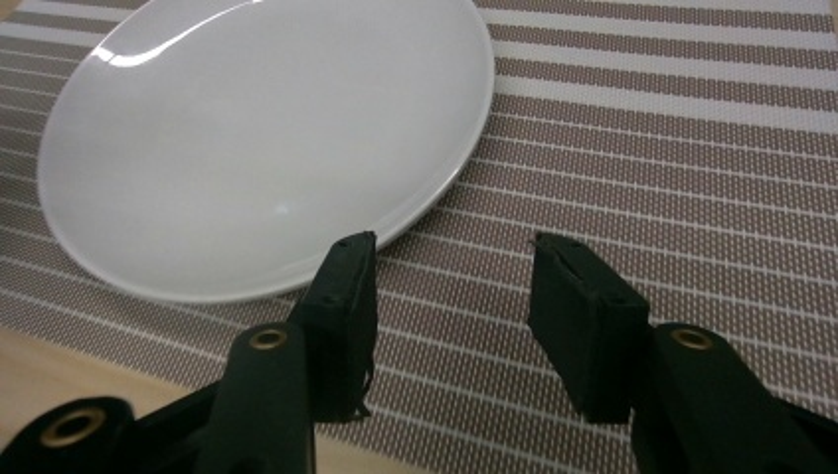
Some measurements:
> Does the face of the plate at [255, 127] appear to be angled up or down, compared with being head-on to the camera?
up
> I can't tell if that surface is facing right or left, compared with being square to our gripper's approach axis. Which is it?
left
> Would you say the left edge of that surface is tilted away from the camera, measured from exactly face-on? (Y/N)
Y
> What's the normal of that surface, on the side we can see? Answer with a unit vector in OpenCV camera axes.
(-0.13, -0.45, -0.89)
